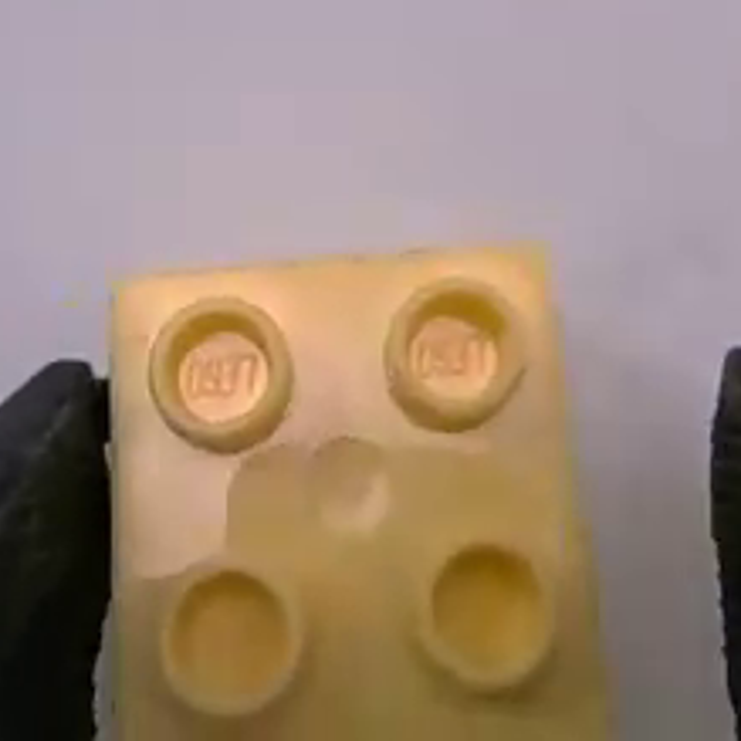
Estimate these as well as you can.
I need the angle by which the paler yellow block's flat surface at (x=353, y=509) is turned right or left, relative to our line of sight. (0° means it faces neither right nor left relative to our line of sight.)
right by 2 deg
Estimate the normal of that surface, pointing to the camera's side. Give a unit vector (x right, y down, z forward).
(0.04, -0.15, -0.99)
